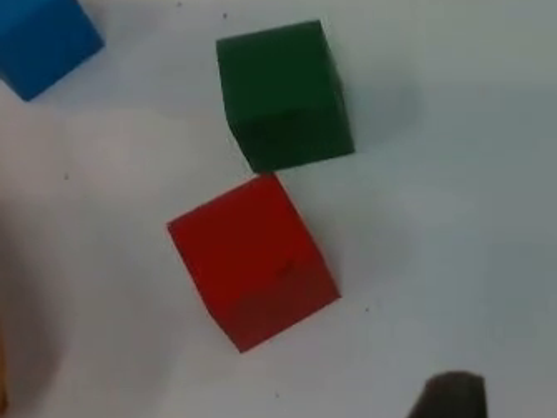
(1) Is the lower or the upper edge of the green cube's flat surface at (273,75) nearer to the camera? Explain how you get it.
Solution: Normal (right, down, forward): [-0.23, -0.47, -0.85]
Result: lower
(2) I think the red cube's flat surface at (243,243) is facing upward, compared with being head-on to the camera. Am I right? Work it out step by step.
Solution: Normal (right, down, forward): [-0.23, -0.46, -0.86]
Result: yes
